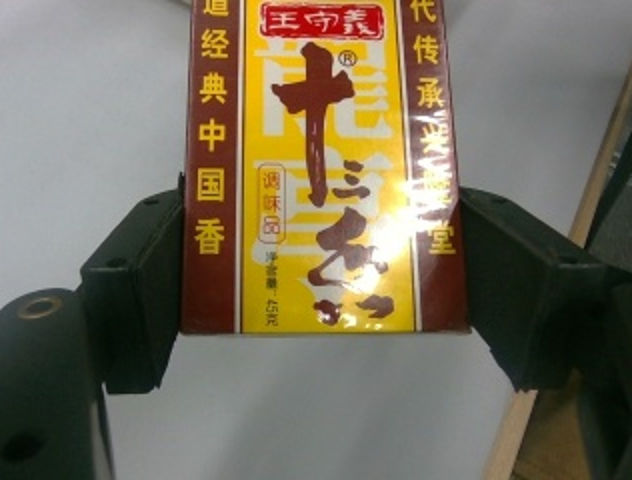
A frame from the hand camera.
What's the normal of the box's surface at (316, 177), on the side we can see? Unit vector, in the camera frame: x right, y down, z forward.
[0.11, -0.17, -0.98]
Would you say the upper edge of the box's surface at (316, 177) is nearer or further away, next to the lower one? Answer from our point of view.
Further away.
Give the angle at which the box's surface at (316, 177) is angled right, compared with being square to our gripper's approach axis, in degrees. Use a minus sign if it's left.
3
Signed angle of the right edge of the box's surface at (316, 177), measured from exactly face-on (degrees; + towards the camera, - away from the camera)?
-7
